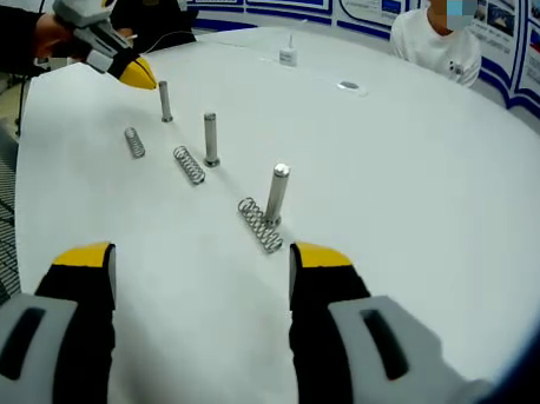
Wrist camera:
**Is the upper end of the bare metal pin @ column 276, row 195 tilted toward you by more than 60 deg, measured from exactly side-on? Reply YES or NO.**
NO

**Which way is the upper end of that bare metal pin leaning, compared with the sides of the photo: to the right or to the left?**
right

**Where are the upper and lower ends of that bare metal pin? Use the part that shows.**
column 282, row 164 and column 269, row 226

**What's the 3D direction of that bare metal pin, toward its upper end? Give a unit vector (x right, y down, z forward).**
[0.12, -0.67, -0.73]

